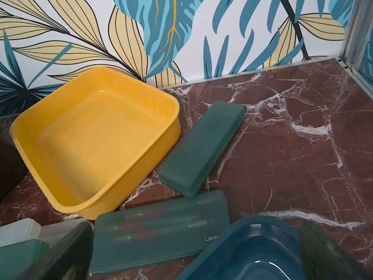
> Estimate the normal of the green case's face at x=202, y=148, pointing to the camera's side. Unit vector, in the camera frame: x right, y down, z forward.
(-0.17, -0.71, -0.69)
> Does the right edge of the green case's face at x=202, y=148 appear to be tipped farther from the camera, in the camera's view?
No.
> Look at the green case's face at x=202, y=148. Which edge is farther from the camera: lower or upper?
Upper.
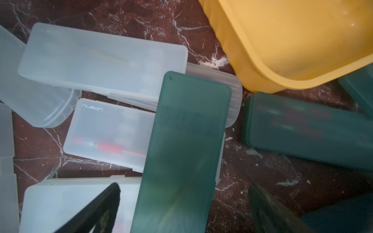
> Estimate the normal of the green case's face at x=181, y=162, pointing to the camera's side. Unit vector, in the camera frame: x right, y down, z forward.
(0.02, -0.03, -1.00)
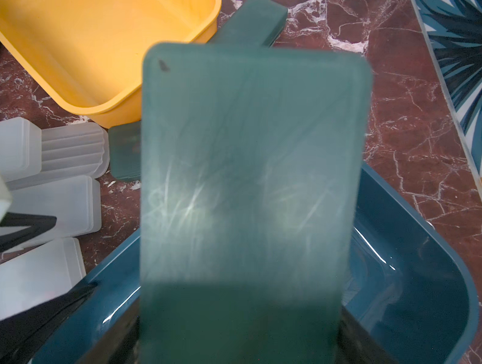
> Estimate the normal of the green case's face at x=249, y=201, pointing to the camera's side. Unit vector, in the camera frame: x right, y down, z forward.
(0.01, 0.12, -0.99)
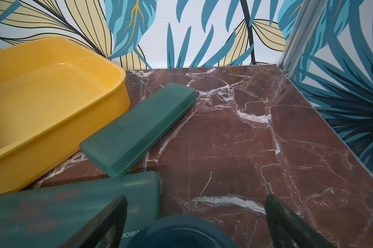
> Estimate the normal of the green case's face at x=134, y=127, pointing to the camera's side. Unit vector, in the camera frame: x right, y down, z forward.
(-0.01, -0.75, -0.66)
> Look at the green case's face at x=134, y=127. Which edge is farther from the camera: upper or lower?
Upper.
